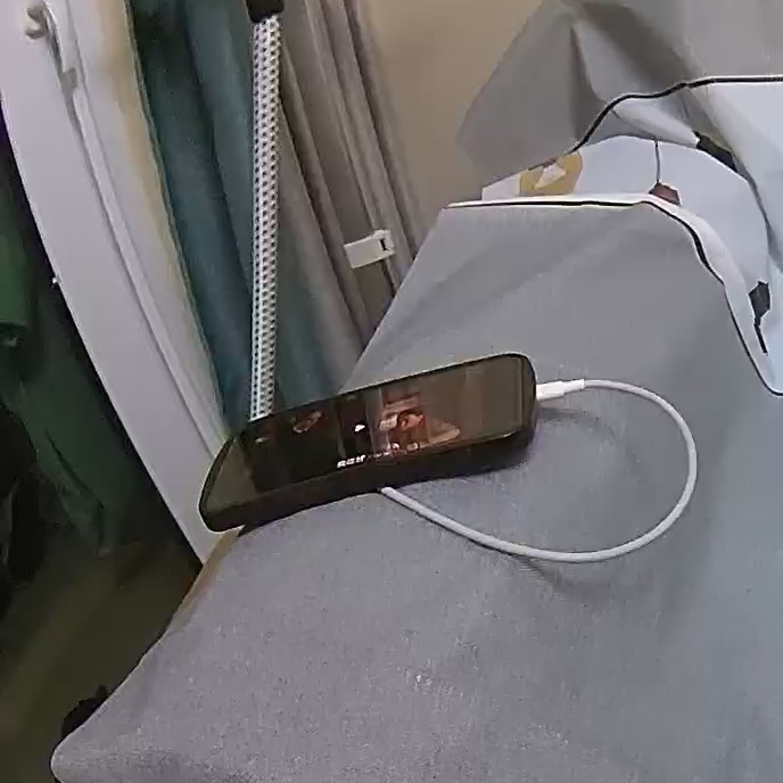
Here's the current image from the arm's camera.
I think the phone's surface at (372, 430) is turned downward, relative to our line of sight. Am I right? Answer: no
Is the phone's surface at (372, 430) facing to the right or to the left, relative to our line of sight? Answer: left
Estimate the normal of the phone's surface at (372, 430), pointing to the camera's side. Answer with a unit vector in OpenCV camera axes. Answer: (-0.29, -0.84, -0.45)
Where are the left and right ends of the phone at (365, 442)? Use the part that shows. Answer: (196, 498) and (539, 395)
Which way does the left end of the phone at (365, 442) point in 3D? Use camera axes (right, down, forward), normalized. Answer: (-0.96, 0.23, 0.18)
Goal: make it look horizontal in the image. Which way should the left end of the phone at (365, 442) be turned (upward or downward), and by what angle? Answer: turn it up by 17°
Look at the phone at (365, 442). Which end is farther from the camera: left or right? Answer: left
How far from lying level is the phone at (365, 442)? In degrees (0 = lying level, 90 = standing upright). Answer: 6°
